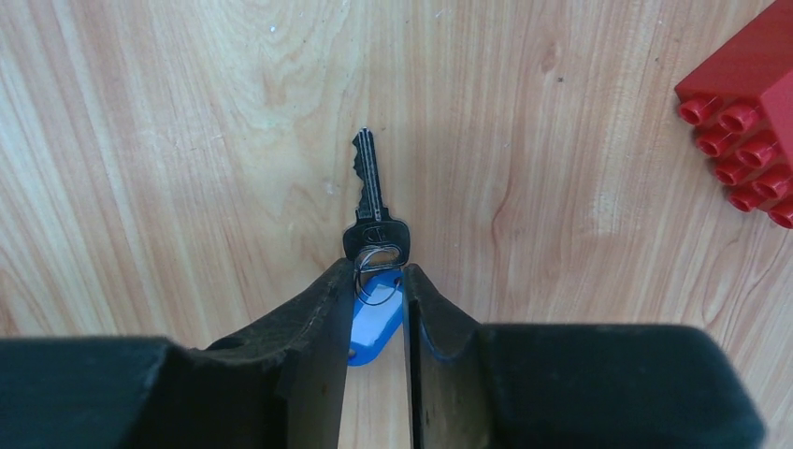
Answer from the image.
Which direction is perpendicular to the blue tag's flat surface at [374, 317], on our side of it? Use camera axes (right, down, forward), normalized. (0.14, 0.42, -0.90)
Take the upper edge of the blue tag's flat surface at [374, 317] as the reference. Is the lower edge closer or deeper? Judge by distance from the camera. deeper
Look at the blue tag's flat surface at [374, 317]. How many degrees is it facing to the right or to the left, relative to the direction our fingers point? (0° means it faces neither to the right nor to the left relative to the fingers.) 9° right
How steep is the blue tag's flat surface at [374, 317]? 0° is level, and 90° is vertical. 2°
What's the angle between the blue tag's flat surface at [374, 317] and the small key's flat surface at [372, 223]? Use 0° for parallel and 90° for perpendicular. 3°
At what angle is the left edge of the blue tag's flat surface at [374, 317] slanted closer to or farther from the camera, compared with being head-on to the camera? 7° closer
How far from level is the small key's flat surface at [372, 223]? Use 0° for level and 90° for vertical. 3°
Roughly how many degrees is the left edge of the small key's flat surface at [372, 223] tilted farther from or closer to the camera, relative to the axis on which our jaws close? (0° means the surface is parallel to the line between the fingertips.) 6° closer
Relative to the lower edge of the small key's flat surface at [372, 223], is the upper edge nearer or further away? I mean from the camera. nearer
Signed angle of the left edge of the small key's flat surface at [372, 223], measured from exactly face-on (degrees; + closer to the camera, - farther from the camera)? 3
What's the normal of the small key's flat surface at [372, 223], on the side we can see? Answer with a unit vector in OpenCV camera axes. (0.10, 0.40, -0.91)
